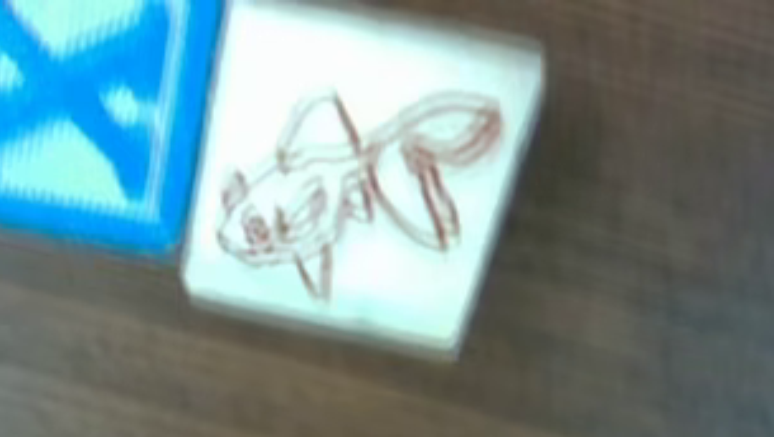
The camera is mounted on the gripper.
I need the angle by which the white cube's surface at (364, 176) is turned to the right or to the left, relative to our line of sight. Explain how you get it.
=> Normal (right, down, forward): [0.10, 0.15, -0.98]
Result: right by 4°
